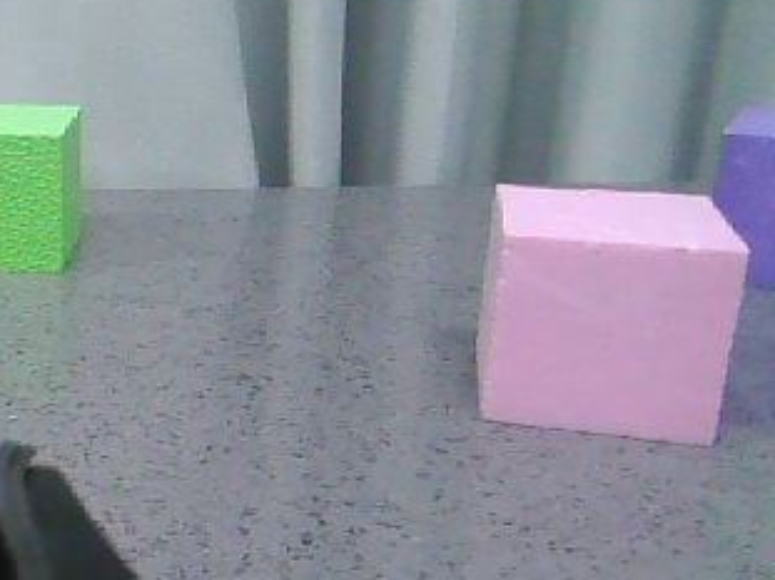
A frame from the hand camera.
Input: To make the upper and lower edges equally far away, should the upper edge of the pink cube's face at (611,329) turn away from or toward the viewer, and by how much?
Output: Turn it away from the viewer by 21 degrees
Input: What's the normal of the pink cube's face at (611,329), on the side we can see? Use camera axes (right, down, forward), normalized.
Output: x=-0.05, y=0.32, z=-0.95
